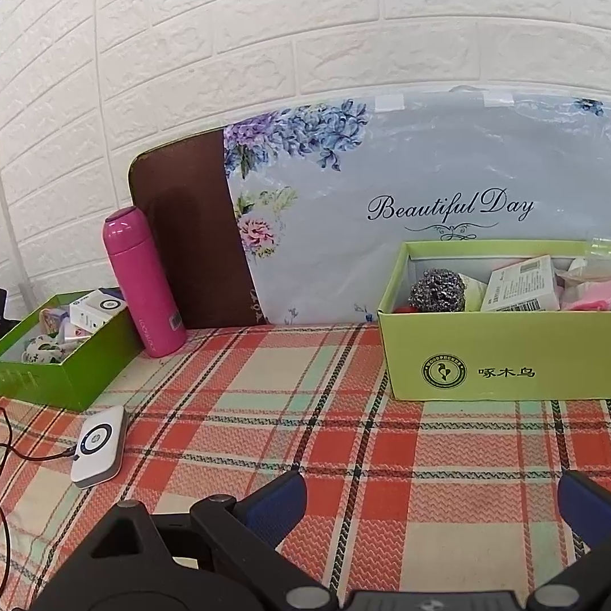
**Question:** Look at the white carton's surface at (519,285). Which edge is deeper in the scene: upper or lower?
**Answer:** the upper edge

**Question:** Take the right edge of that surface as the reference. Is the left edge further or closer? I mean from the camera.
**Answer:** further

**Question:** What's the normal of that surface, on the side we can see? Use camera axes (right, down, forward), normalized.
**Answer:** x=-0.46, y=-0.87, z=-0.19

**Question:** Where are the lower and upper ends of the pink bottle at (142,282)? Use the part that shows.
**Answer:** (171,354) and (119,210)

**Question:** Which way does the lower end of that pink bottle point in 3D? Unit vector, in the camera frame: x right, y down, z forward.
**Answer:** x=0.21, y=0.87, z=0.45

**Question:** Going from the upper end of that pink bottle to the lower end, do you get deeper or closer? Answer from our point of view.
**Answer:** deeper

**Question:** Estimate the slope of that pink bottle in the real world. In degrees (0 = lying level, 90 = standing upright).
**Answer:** 89°

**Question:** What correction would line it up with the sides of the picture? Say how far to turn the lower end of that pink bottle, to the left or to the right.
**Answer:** turn it 20° to the left

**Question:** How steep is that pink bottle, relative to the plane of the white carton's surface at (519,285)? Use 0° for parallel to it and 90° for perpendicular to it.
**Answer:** 69°

